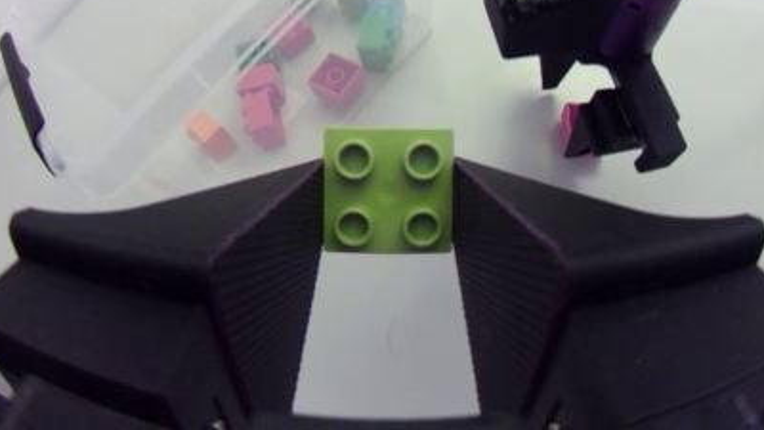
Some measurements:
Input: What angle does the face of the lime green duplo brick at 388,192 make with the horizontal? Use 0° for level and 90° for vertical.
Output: 24°
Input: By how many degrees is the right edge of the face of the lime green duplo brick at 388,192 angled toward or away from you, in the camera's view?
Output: 0°
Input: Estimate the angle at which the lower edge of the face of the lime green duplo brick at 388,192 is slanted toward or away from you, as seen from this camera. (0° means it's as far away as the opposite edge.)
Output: Away by 4°
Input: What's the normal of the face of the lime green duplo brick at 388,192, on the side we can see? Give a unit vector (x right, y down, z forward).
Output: (-0.02, 0.13, -0.99)
